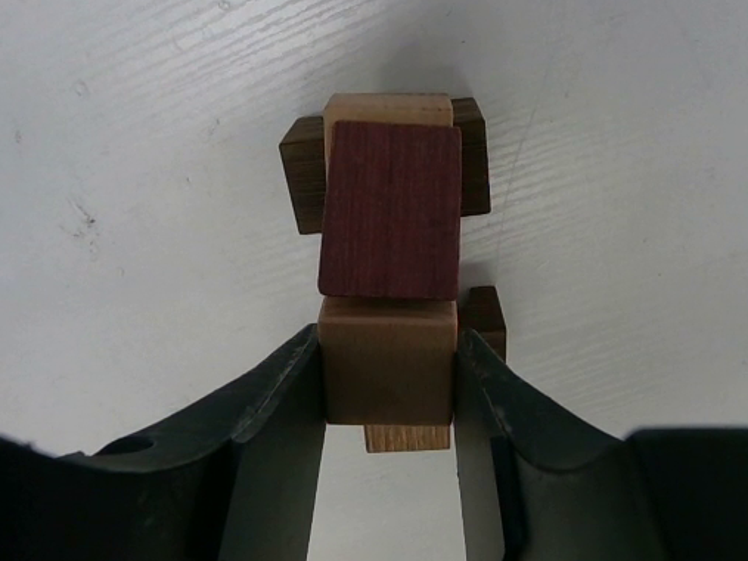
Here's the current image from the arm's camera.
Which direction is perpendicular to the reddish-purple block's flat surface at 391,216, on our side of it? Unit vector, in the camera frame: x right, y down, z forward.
(-0.05, -0.25, -0.97)
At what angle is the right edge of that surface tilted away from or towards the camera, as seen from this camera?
towards the camera by 1 deg
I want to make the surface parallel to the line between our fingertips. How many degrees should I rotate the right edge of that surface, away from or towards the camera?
turn it towards the camera by 1 deg
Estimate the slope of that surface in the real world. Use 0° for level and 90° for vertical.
44 deg
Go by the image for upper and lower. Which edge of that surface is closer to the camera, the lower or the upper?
the lower edge
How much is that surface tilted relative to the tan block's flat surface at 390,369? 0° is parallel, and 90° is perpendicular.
43 deg
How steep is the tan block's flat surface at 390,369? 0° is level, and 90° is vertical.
1 deg
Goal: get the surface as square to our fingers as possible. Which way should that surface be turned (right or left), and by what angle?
turn it right by 1 deg
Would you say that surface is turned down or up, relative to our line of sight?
down
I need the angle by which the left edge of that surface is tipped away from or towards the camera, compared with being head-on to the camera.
away from the camera by 3 deg
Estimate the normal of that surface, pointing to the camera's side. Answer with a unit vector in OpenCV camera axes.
(-0.08, 0.47, -0.88)
